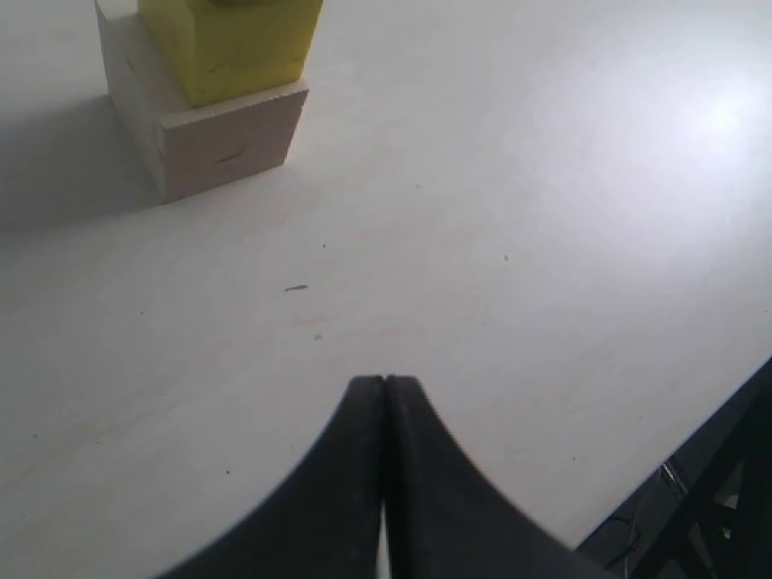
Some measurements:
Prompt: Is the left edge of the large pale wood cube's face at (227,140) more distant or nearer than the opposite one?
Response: Nearer

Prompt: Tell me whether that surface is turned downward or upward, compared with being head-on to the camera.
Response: Downward

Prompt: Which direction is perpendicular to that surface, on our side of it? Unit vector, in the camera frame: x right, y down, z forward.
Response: [0.49, 0.86, -0.12]

